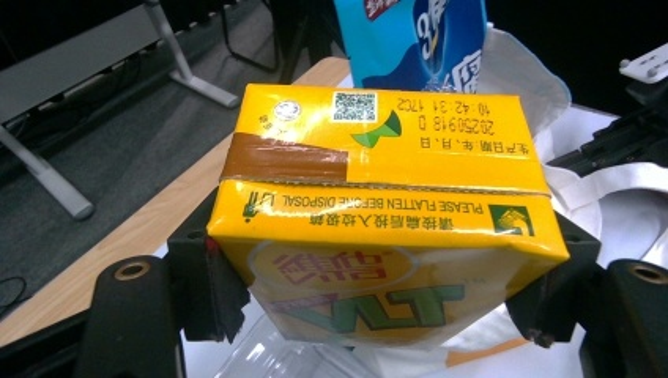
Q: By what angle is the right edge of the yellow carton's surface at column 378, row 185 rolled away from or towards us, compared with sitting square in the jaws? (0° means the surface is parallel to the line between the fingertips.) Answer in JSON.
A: {"direction": "towards", "degrees": 1}
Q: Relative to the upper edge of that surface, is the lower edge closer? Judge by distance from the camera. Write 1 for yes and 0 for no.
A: 1
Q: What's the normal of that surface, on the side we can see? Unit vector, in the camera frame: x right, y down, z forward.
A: (-0.01, -0.49, -0.87)
